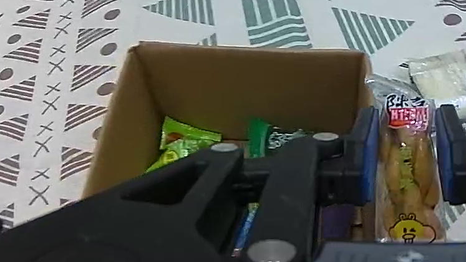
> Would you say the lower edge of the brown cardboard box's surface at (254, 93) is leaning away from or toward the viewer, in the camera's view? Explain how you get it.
Normal (right, down, forward): (-0.17, 0.77, -0.62)
Result: away
